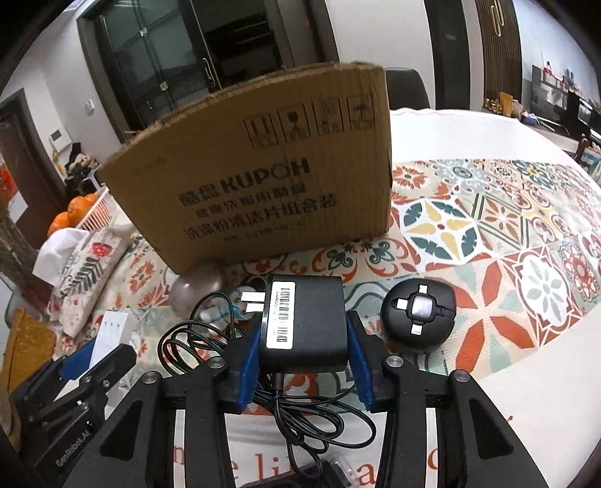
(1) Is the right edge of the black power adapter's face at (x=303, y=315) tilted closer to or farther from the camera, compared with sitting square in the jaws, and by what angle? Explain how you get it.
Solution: Normal (right, down, forward): (-0.02, -0.69, -0.73)
Line between the fingertips: (1.00, 0.00, -0.01)
Result: Closer by 1°.
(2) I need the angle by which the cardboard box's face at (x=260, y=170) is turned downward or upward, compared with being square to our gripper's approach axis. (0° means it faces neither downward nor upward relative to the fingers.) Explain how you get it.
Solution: Normal (right, down, forward): (0.06, 0.73, -0.68)
Fingers: (0.01, -0.19, 0.98)
Result: Down by 36°.
